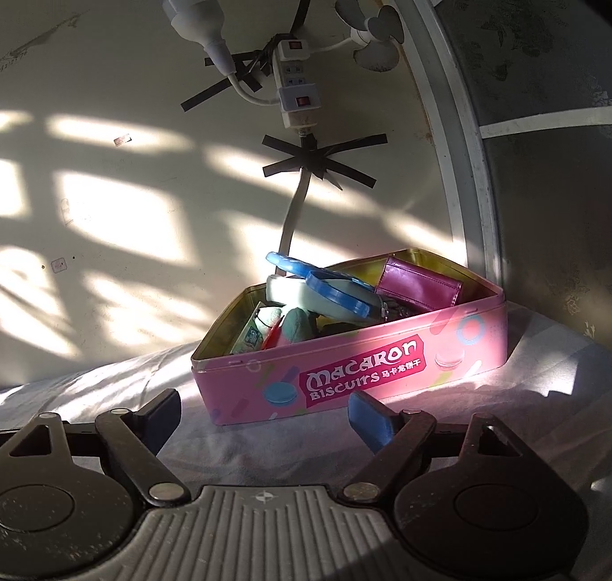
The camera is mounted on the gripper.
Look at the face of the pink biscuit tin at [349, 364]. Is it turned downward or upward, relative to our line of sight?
down
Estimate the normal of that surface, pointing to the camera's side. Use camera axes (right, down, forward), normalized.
[-0.01, 0.24, -0.97]
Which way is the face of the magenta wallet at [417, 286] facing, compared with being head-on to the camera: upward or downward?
up
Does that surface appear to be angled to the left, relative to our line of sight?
yes
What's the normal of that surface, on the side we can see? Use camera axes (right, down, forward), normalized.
[-0.49, -0.19, -0.85]
